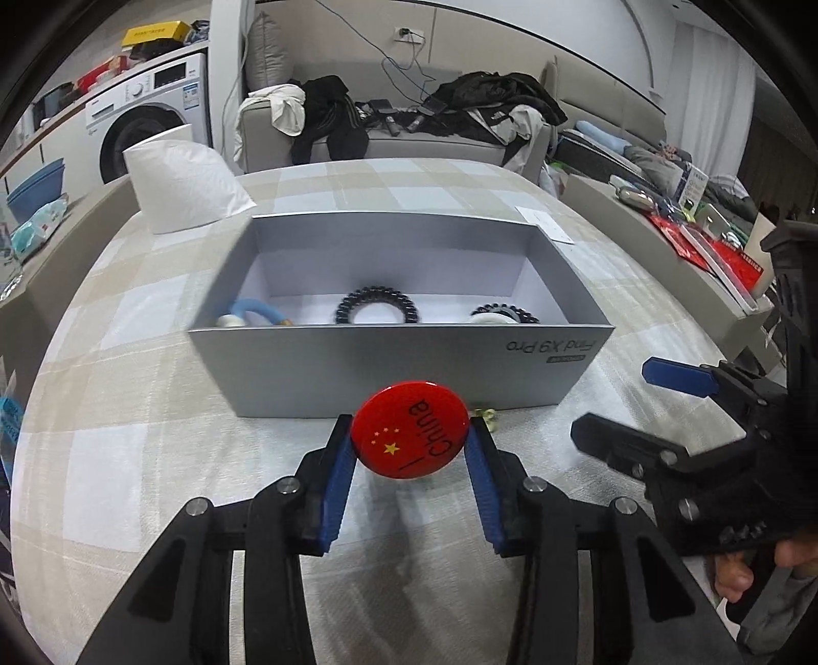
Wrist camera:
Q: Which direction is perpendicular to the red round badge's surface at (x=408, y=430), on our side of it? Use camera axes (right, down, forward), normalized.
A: (0.13, 0.27, -0.95)
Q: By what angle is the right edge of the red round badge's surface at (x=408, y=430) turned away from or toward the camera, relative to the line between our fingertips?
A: 7° away.
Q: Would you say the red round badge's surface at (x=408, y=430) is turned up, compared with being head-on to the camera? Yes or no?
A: No.
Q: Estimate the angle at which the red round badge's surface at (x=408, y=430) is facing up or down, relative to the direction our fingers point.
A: 3° down.
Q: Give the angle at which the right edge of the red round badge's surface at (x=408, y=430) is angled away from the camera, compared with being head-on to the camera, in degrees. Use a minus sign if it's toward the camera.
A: 9
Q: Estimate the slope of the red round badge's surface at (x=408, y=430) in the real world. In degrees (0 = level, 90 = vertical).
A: 60°.
